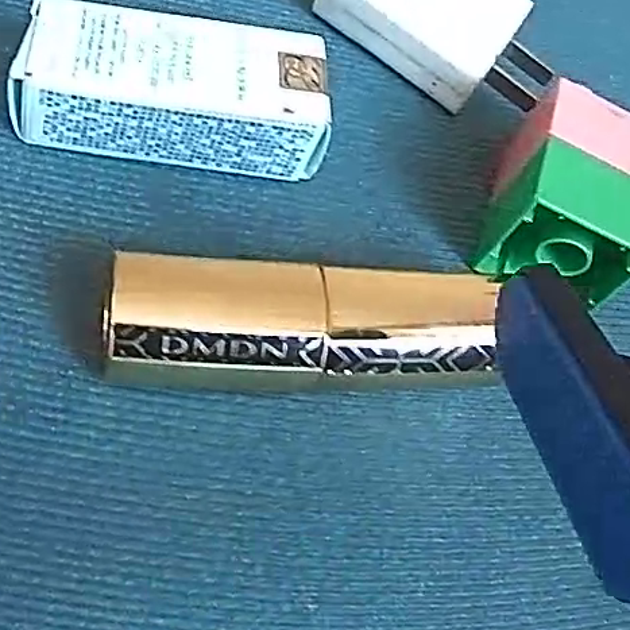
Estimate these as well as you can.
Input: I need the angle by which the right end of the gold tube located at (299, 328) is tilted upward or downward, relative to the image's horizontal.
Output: 1° downward.
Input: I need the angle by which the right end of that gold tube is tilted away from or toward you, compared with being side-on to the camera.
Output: 16° away from me.
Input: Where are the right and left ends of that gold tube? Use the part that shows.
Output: (496, 327) and (102, 319)
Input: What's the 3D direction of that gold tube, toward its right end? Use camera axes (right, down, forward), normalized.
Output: [0.96, 0.03, 0.28]
